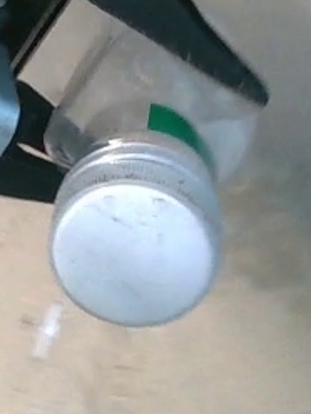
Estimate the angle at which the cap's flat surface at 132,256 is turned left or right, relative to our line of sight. Left by 8°.
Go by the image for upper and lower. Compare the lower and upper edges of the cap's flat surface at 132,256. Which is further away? Lower.
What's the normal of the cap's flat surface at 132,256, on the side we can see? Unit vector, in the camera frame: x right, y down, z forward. (-0.08, 0.47, -0.88)
